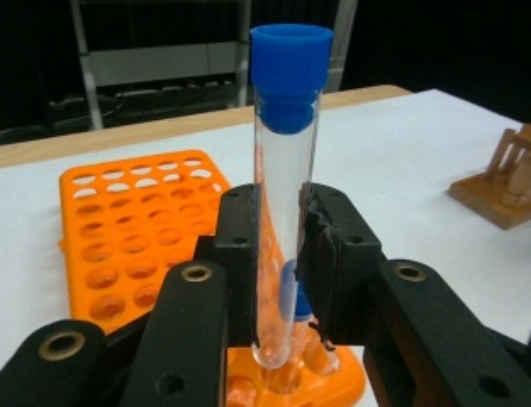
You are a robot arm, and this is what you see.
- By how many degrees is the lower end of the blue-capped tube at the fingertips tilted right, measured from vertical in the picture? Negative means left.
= -3
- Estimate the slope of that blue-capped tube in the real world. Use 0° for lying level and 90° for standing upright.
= 85 degrees.
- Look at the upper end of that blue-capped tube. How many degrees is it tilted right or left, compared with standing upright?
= Left by 4 degrees.
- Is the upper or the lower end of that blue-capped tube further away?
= The lower end.
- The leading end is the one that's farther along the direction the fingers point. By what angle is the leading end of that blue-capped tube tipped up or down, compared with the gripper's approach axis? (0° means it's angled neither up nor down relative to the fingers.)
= Down by 75 degrees.
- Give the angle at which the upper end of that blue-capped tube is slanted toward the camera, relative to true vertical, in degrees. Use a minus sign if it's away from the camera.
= -3
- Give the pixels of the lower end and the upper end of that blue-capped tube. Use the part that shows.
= [272, 369] and [289, 24]
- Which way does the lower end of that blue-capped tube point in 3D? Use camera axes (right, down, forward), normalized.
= (-0.02, 0.84, 0.54)
